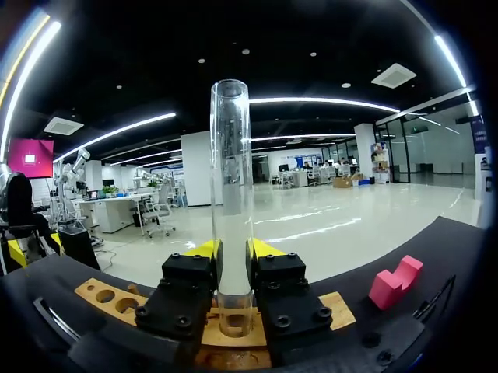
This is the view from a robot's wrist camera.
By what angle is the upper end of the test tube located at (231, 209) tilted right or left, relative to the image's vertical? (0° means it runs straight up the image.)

1 degree left

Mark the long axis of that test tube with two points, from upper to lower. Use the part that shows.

(229, 79) and (236, 337)

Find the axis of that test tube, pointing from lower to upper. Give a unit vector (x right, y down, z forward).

x=-0.03, y=-1.00, z=0.06

